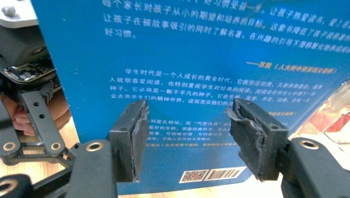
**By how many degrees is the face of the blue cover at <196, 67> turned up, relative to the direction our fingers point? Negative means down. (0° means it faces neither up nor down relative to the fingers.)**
-23

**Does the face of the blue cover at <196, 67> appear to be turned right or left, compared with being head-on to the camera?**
right

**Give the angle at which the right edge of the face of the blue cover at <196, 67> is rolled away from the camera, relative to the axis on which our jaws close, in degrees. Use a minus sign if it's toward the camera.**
6

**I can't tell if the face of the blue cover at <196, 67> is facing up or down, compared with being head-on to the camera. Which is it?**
down

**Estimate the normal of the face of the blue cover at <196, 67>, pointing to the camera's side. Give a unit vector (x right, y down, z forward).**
(0.11, 0.66, -0.75)

